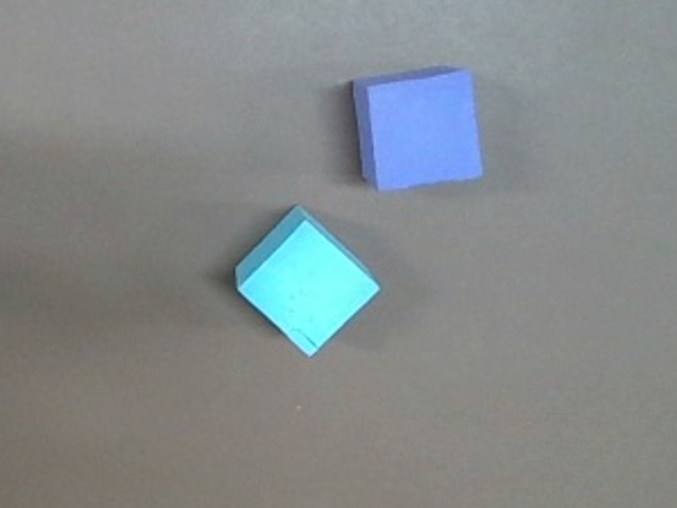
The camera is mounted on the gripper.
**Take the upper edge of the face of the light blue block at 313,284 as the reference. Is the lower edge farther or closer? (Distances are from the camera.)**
Farther

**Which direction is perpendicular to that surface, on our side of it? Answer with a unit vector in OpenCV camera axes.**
(0.13, 0.20, -0.97)

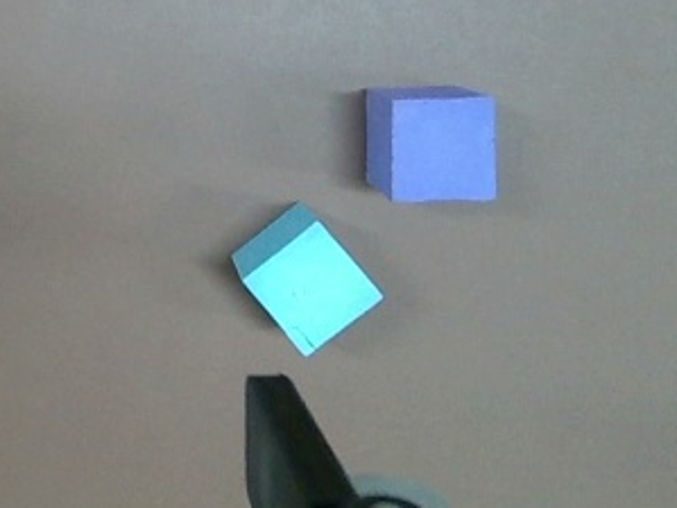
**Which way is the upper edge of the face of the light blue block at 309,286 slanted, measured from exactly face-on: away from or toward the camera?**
Toward

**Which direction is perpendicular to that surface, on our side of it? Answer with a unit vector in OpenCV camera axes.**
(0.23, 0.24, -0.94)

